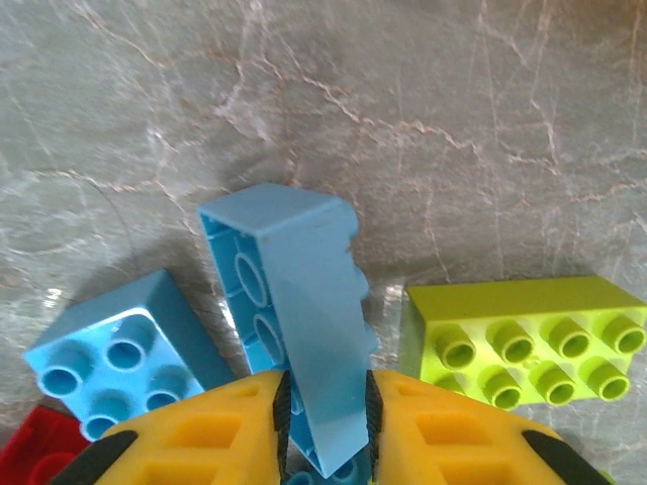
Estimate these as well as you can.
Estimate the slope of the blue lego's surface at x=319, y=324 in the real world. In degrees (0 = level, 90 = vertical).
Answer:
24°
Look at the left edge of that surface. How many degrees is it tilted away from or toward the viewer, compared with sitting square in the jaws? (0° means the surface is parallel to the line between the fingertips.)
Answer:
Toward the viewer by 30°
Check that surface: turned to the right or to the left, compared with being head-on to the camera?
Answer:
To the right
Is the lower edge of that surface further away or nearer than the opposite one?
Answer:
Further away
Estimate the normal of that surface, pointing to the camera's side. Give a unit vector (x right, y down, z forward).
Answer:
[0.50, 0.30, -0.81]
